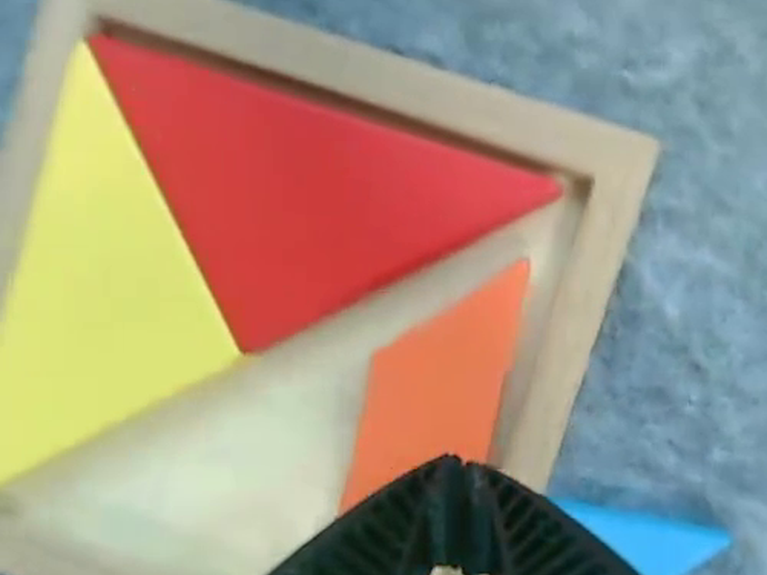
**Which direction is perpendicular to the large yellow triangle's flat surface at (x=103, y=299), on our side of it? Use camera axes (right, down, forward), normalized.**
[-0.25, -0.04, -0.97]

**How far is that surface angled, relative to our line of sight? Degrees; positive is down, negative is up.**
-1

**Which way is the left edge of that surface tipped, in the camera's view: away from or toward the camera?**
away

